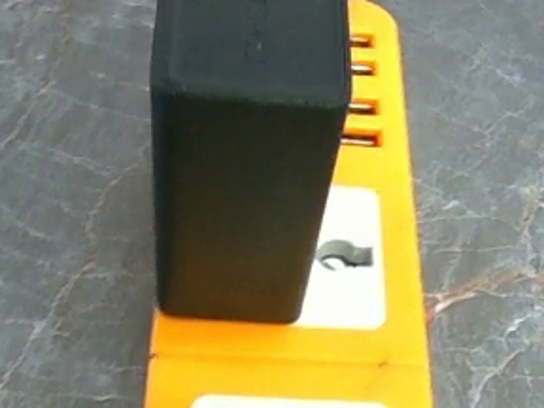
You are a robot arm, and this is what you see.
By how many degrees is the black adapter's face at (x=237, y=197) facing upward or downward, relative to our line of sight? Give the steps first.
Normal (right, down, forward): x=0.00, y=0.70, z=-0.71
Result: 44 degrees downward
